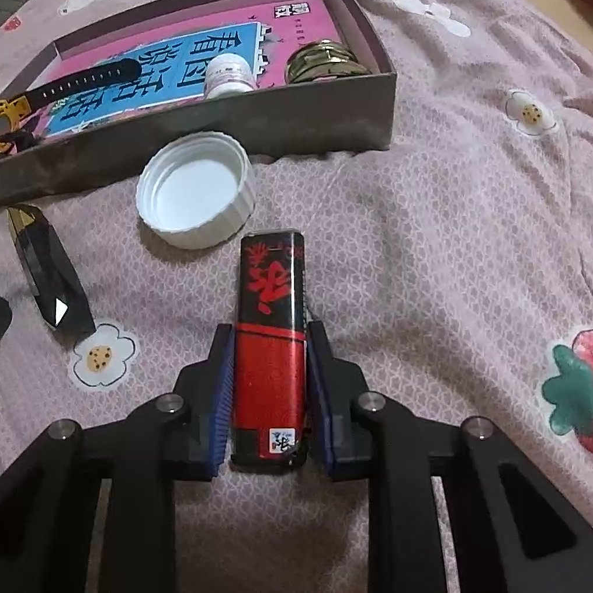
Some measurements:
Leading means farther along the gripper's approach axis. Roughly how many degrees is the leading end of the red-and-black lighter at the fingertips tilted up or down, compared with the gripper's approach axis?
47 degrees up.
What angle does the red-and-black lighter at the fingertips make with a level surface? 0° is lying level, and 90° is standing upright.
2 degrees.
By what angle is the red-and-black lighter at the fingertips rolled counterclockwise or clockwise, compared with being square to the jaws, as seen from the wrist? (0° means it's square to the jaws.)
0 degrees.
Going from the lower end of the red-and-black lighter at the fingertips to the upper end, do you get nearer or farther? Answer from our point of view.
Farther.
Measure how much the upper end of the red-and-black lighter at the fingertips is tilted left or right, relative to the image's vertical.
0 degrees.
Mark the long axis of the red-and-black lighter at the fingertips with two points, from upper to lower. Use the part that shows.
(271, 230) and (269, 470)
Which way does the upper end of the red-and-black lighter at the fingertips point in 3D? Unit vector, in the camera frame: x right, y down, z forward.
(-0.02, -0.94, 0.33)
